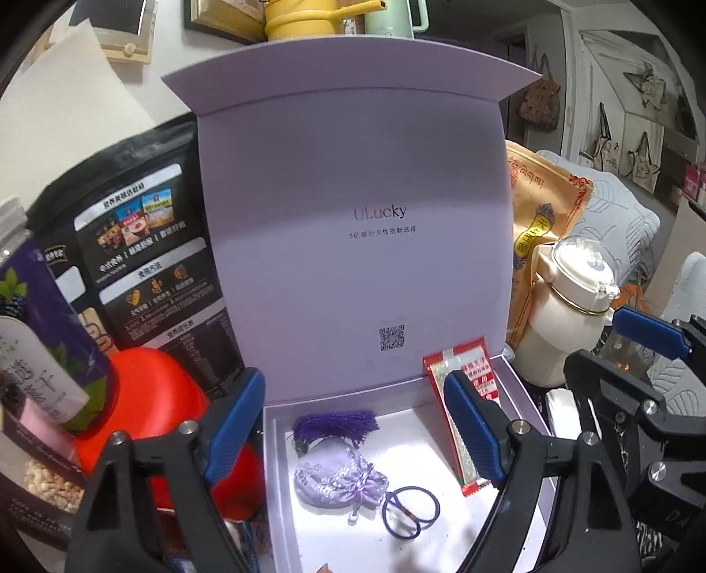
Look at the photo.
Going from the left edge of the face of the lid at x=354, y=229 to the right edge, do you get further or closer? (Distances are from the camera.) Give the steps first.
Normal (right, down, forward): x=0.16, y=0.28, z=-0.95
Result: Further
